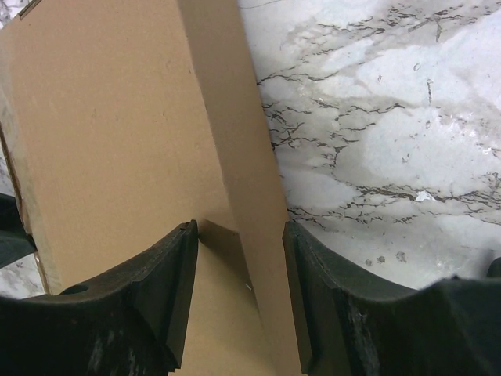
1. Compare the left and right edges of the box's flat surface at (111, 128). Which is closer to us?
the right edge
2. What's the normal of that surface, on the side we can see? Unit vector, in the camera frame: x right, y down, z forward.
(-0.48, 0.16, -0.86)
